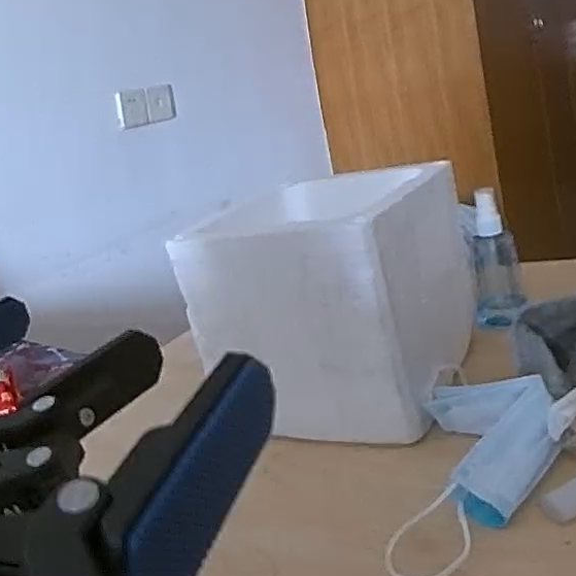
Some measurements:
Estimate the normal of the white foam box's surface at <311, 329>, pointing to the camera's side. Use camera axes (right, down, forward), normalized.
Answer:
[-0.51, 0.37, -0.77]
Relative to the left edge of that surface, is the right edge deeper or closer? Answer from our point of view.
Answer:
closer
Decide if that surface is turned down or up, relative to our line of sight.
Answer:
down
